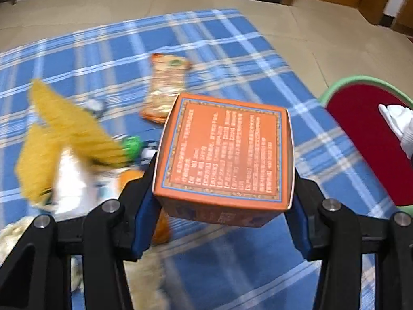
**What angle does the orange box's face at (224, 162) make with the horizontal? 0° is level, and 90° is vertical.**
8 deg

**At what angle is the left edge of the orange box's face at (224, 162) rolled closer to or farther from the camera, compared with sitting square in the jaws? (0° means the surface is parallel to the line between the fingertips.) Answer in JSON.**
{"direction": "closer", "degrees": 6}

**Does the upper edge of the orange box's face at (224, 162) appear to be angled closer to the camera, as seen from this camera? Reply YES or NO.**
NO

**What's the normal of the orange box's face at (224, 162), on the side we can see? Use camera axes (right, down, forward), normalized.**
x=0.05, y=-0.37, z=-0.93

